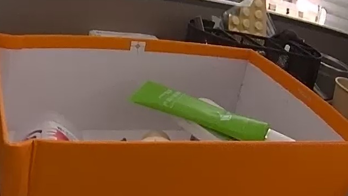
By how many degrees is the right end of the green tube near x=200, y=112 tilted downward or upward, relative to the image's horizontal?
Downward by 21°
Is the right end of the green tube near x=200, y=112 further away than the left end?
No
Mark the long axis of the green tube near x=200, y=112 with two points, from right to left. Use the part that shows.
x=265, y=139 and x=134, y=87
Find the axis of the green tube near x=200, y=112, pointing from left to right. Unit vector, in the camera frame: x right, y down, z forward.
(0.85, 0.29, -0.44)
